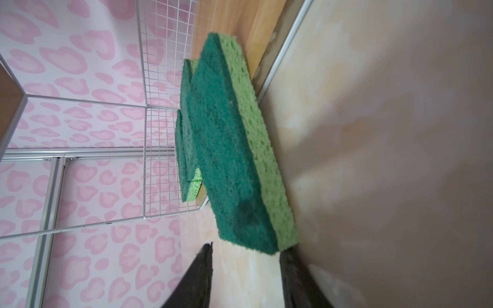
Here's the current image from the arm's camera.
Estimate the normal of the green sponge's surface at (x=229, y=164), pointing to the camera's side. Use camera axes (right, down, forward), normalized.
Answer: x=-0.82, y=0.15, z=-0.55
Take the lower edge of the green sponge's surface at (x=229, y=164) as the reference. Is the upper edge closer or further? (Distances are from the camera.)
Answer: closer
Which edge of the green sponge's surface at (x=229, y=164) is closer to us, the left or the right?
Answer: the right edge
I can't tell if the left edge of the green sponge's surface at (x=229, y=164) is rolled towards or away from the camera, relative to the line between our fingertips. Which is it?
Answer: away from the camera
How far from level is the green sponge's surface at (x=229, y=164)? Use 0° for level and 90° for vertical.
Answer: 9°
